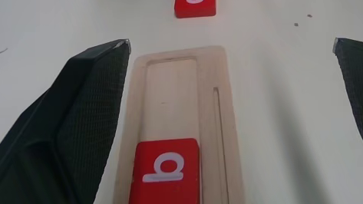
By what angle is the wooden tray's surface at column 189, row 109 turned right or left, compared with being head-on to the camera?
left by 12 degrees
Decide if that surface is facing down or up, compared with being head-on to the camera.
up
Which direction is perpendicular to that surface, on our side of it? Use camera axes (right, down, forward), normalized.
(-0.21, -0.50, -0.84)
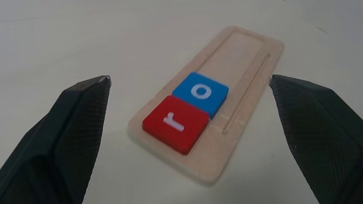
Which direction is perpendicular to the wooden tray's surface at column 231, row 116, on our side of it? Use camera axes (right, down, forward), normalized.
(0.07, -0.69, -0.72)
